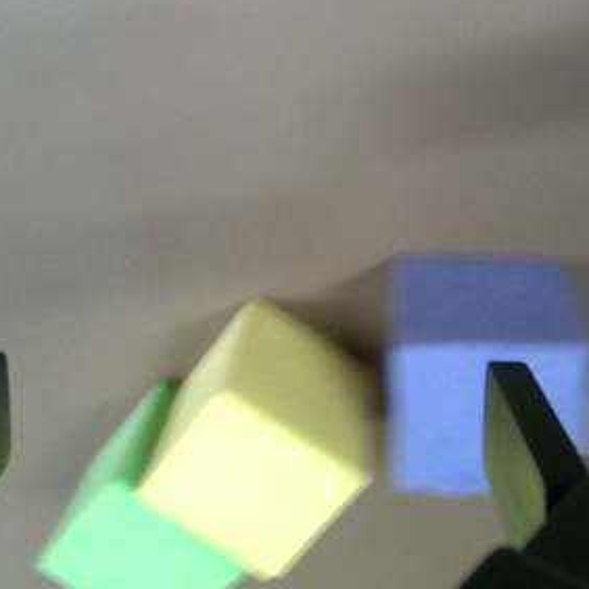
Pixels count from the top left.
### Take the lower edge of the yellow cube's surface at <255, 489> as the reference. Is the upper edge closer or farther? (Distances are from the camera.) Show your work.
Normal (right, down, forward): x=-0.13, y=0.50, z=-0.86
Result: closer

